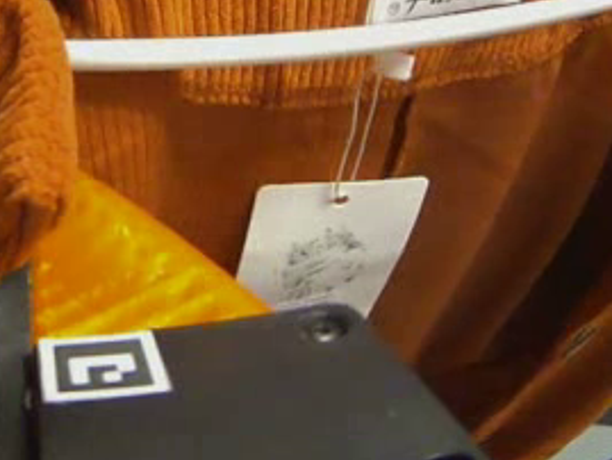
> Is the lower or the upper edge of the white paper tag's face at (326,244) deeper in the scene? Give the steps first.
Normal (right, down, forward): x=0.40, y=0.49, z=-0.77
Result: Lower.
